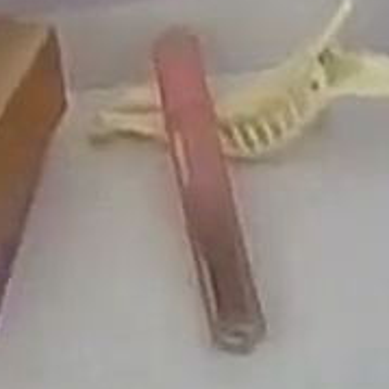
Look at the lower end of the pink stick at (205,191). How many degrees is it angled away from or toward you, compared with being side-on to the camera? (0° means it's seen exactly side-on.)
Toward me by 42 degrees
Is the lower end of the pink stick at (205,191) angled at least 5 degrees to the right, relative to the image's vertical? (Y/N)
Y
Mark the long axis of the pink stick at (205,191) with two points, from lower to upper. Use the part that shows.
(244,352) and (169,30)
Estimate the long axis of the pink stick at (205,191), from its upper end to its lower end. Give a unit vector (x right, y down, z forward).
x=0.18, y=0.73, z=-0.66
